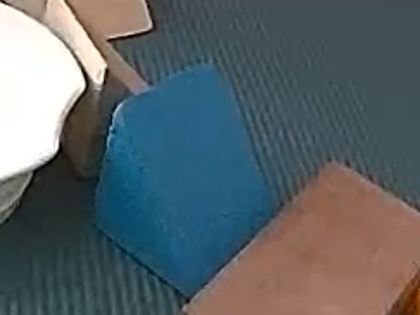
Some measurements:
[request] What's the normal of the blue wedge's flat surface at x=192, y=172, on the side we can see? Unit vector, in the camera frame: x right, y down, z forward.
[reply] (0.65, -0.18, -0.74)
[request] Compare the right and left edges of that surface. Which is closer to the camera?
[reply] The left edge
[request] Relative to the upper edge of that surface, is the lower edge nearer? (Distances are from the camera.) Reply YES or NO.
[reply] YES
